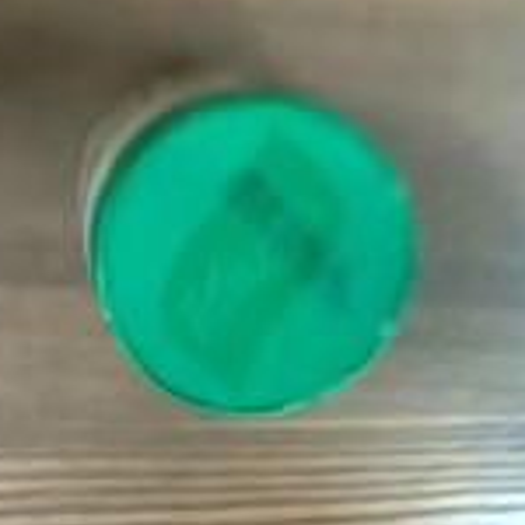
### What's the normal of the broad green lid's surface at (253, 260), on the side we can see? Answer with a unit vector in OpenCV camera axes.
[0.16, 0.25, -0.96]

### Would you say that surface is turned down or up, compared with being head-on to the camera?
down

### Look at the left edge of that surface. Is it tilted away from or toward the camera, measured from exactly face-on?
toward the camera

